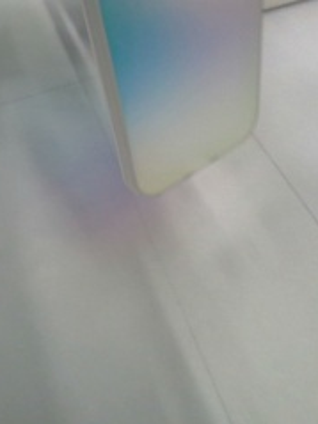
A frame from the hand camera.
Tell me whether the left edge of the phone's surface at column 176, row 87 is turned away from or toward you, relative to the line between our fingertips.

toward me

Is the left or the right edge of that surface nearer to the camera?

the left edge

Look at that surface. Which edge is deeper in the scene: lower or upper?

the lower edge

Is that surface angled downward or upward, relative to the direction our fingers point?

downward

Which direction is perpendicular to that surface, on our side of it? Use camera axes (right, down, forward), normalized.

x=0.63, y=0.45, z=-0.64

